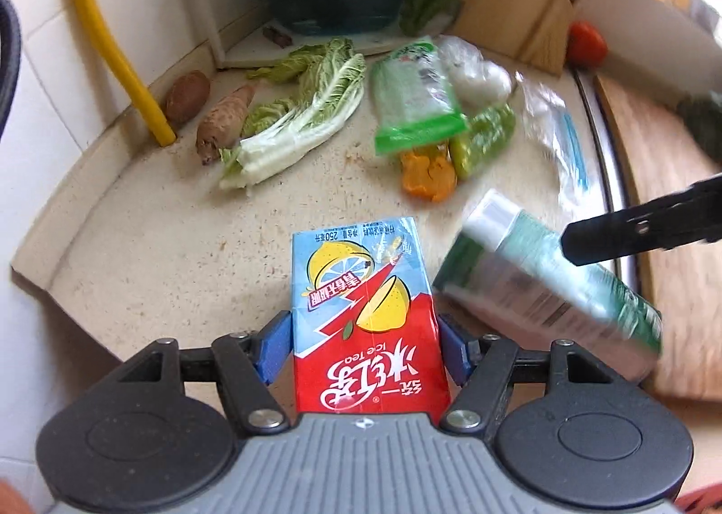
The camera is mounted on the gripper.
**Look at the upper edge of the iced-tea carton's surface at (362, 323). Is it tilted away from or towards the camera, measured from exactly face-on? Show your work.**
Normal (right, down, forward): [-0.11, -0.48, -0.87]
Result: Away

